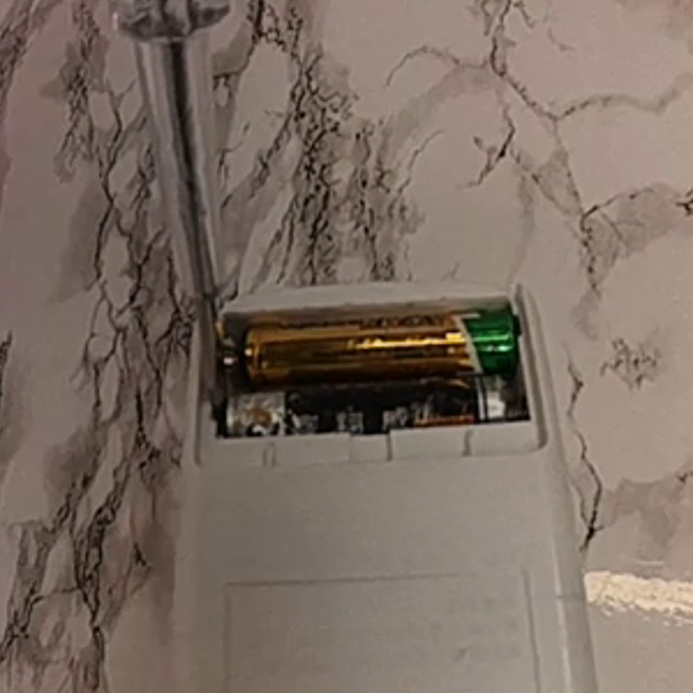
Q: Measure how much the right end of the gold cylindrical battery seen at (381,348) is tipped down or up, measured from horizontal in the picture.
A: up by 3°
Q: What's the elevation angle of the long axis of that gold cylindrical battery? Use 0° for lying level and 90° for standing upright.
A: 16°
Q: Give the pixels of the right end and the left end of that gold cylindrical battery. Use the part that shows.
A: (519,341) and (243,355)
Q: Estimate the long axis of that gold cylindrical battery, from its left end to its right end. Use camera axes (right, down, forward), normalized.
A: [1.00, -0.05, -0.01]
